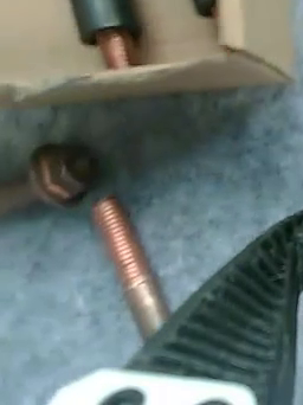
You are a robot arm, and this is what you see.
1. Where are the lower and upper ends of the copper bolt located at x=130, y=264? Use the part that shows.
x=161, y=330 and x=99, y=199
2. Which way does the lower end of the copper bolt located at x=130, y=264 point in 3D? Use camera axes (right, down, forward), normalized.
[0.42, 0.88, -0.20]
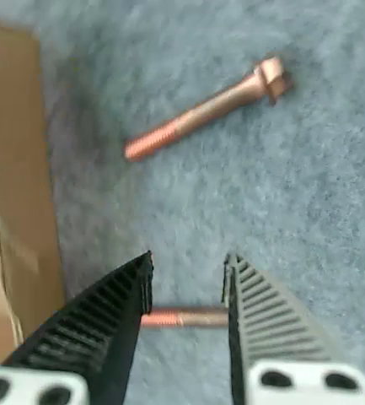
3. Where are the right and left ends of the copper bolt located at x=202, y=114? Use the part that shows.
x=286, y=70 and x=124, y=154
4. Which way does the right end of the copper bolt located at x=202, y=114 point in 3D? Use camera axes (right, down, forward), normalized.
[0.86, -0.37, -0.35]
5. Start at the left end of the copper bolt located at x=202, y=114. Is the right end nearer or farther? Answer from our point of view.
Nearer.
